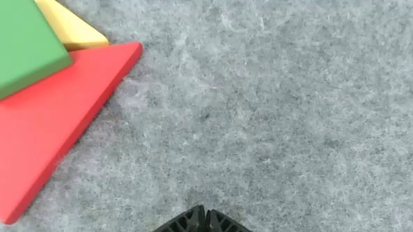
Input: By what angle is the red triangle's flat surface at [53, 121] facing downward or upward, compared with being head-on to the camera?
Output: up by 18°
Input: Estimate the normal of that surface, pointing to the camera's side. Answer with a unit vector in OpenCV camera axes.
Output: x=0.09, y=-0.32, z=-0.94
